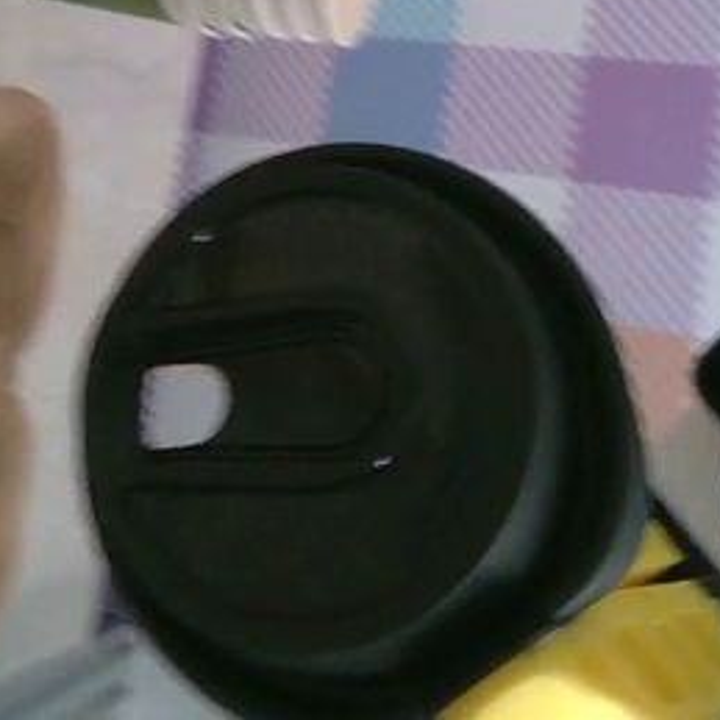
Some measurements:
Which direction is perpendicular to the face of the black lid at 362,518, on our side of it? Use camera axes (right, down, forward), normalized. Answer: [-0.31, -0.20, -0.93]
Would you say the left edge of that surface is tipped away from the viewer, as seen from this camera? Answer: yep
